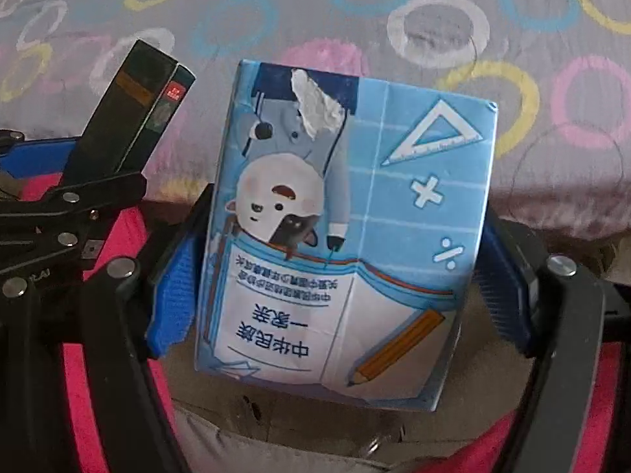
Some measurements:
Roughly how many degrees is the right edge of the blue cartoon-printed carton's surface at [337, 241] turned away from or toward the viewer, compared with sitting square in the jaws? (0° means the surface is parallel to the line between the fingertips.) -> 0°.
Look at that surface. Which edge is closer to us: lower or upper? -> The upper edge.
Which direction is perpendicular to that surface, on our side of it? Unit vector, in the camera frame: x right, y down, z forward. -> [-0.08, 0.26, -0.96]
